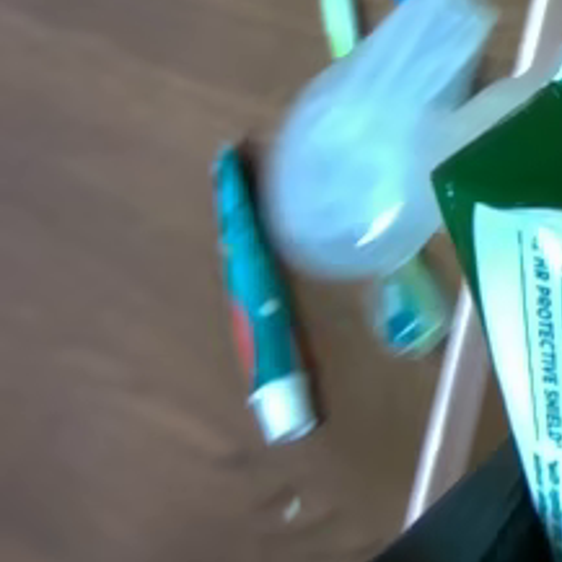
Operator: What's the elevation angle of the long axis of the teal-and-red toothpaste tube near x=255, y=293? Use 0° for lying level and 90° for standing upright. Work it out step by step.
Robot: Ends: upper x=220, y=147; lower x=290, y=441
Axis, lower to upper (right, down, forward): (-0.23, -0.91, 0.34)
Up: (-0.84, 0.04, -0.55)
Result: 2°
